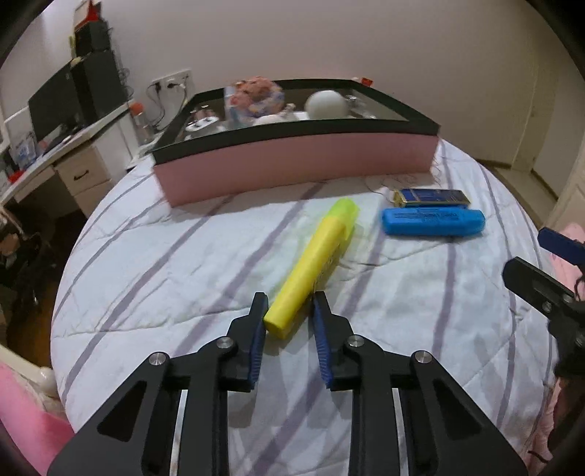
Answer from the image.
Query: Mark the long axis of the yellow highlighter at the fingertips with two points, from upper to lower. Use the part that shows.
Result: (354, 202) and (267, 330)
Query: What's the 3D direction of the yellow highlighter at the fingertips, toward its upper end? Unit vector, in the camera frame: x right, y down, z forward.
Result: x=0.54, y=-0.67, z=0.51
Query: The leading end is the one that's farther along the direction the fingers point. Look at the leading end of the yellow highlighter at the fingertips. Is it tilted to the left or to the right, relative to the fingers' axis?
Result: to the right
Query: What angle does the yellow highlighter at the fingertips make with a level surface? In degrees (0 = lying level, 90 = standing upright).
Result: 3 degrees
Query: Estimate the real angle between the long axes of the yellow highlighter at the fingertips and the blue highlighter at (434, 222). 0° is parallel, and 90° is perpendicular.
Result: 59 degrees
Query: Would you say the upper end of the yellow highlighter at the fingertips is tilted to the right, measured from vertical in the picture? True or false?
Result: true
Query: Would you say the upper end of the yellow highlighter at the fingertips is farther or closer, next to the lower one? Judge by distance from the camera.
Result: farther
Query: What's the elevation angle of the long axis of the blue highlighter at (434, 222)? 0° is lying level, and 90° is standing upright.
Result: 3 degrees
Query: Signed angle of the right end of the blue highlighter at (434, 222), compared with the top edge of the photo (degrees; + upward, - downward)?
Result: 0
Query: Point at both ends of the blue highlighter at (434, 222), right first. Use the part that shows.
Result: (485, 222) and (381, 222)
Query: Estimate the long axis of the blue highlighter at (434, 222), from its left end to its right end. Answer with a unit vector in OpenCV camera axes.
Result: x=1.00, y=-0.03, z=-0.07
